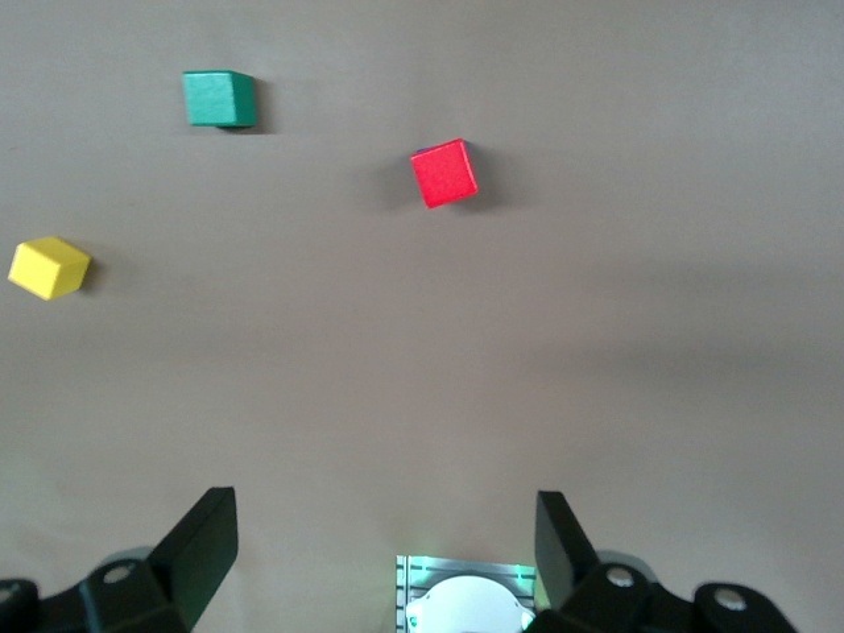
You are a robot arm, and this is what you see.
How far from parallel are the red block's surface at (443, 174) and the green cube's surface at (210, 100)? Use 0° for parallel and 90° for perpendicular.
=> 3°
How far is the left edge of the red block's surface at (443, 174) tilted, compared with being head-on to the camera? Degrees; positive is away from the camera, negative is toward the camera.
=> 6
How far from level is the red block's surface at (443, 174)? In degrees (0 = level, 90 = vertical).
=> 2°
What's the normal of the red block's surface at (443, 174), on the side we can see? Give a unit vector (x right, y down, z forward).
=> (-0.14, 0.31, -0.94)
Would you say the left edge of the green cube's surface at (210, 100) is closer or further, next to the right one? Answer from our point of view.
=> further
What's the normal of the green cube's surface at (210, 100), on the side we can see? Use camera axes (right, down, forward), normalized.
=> (-0.09, 0.29, -0.95)
